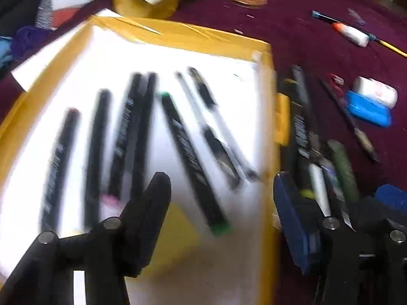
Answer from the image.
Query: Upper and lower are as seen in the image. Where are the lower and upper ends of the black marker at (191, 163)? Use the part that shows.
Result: (222, 233) and (163, 92)
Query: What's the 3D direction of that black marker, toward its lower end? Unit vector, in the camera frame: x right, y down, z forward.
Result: (0.37, 0.85, -0.37)
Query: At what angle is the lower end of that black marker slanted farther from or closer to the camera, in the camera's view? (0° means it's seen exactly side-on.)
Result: Closer by 23 degrees.
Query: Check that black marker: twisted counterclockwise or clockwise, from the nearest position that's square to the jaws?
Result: CCW.
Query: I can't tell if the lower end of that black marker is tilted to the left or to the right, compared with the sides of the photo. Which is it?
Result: Right.
